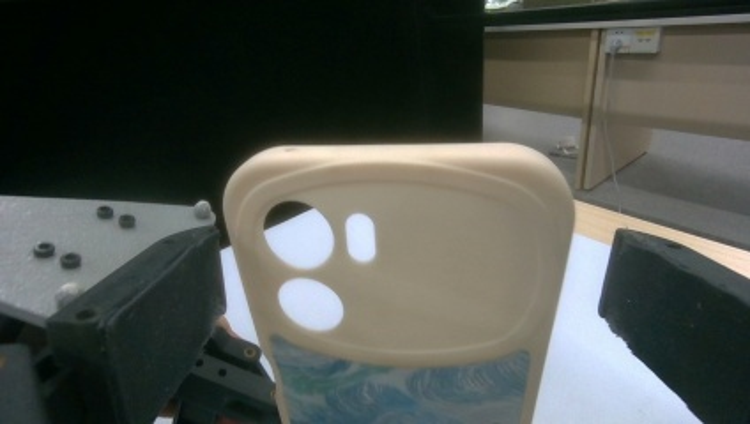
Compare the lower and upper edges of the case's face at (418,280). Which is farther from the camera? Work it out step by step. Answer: Normal (right, down, forward): x=-0.17, y=0.48, z=-0.86
Result: the lower edge
